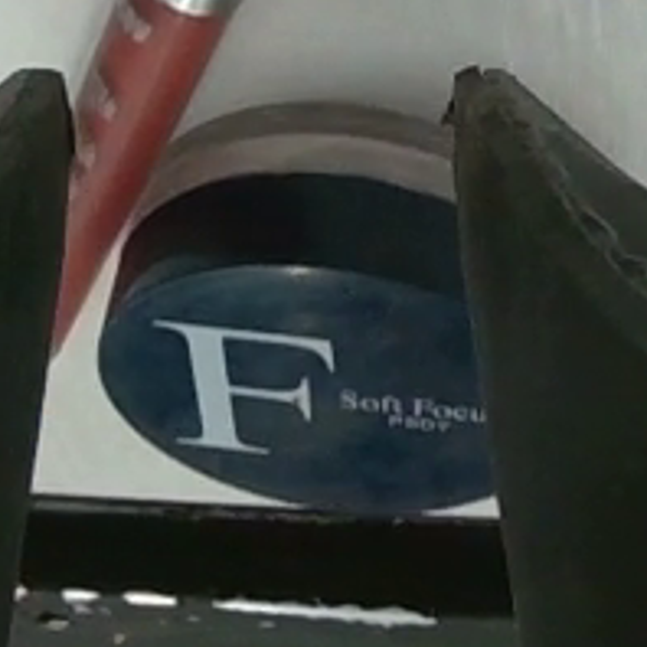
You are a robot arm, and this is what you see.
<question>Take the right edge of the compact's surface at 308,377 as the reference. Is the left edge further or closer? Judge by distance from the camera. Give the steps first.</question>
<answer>Normal (right, down, forward): [-0.14, 0.82, -0.56]
Result: further</answer>
